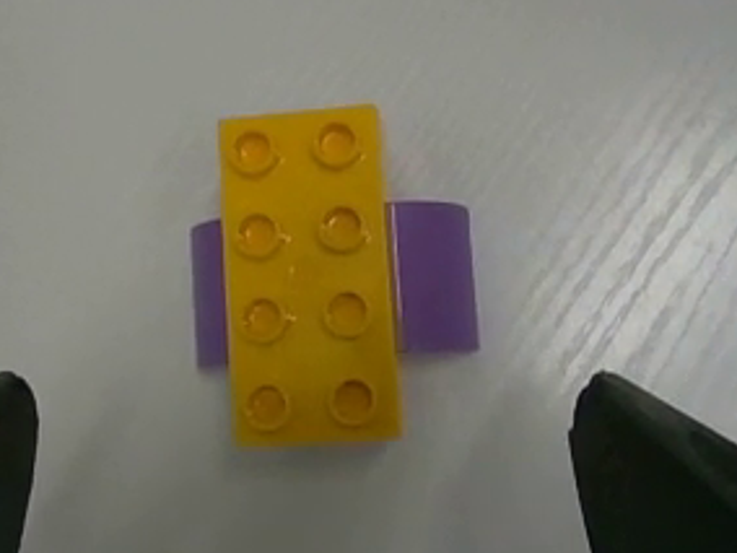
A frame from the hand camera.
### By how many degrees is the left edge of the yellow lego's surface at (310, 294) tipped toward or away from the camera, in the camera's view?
6° away

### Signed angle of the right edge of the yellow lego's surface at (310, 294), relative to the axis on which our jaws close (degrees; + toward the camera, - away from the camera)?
6

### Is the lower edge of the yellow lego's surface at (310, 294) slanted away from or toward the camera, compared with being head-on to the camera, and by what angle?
1° toward

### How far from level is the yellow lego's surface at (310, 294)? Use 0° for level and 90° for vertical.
4°

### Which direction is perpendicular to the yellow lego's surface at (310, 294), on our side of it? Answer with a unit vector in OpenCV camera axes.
(-0.05, -0.04, -1.00)

